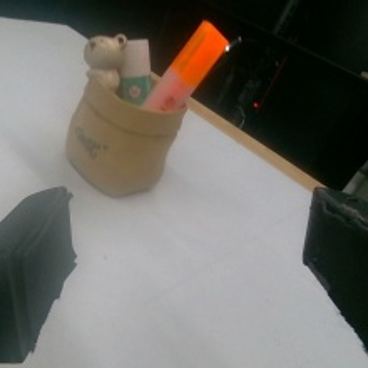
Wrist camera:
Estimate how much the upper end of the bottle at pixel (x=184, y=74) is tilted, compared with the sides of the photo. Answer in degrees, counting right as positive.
37
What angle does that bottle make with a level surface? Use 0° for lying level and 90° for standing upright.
65°.
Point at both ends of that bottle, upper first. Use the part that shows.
(x=218, y=29) and (x=154, y=115)
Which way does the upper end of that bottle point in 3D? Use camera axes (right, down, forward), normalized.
(0.62, -0.77, -0.14)
